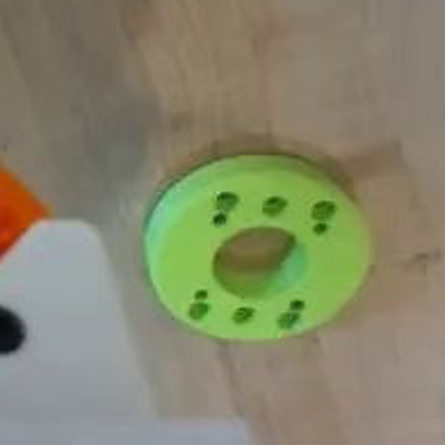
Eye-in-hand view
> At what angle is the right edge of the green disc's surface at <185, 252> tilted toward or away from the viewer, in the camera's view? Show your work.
Normal (right, down, forward): x=0.19, y=0.54, z=-0.82
Result: 11 deg away
